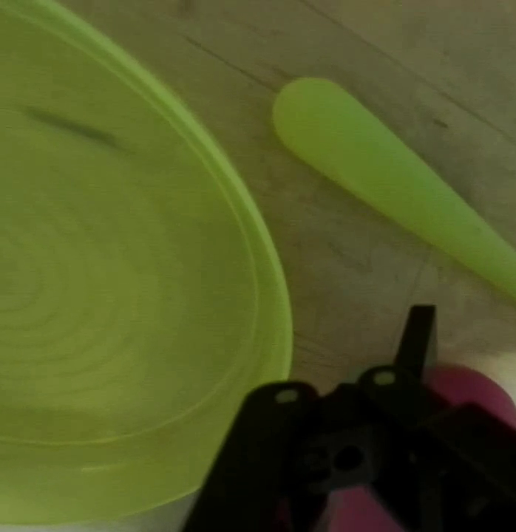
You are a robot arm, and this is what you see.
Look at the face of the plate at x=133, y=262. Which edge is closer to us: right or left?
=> Right
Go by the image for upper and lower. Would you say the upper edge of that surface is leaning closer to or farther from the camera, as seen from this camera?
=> Closer
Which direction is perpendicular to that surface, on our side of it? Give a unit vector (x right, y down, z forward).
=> (-0.23, 0.52, -0.82)
